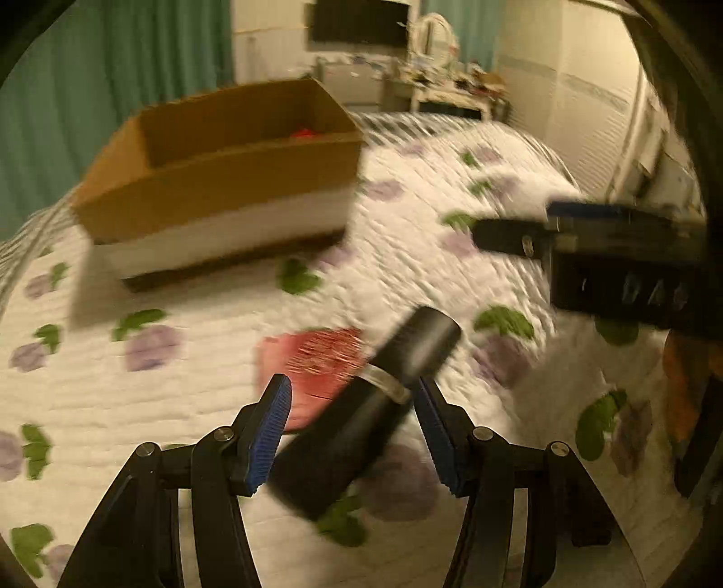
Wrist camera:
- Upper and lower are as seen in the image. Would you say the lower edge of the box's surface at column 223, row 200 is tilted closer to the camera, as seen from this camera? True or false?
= false
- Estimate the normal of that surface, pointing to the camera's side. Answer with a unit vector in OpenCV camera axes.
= [0.36, 0.79, -0.49]
